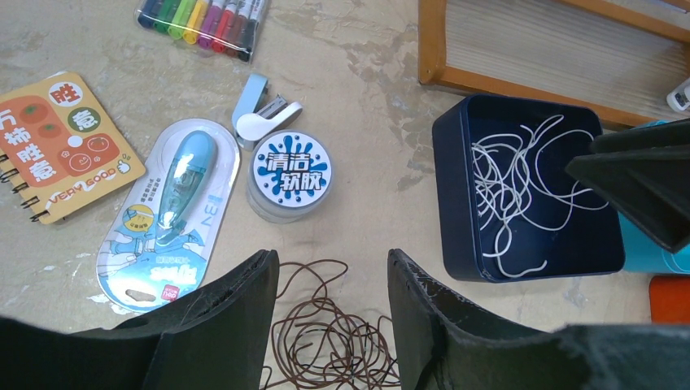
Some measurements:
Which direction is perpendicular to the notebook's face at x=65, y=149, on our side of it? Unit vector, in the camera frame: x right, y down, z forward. [0.32, -0.23, -0.92]
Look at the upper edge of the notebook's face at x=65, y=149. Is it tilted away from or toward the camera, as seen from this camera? Away
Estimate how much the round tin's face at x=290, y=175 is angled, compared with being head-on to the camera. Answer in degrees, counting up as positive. 14
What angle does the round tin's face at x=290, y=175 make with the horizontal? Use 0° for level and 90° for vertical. 0 degrees
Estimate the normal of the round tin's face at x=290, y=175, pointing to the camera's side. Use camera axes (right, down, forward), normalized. [0.28, -0.19, -0.94]
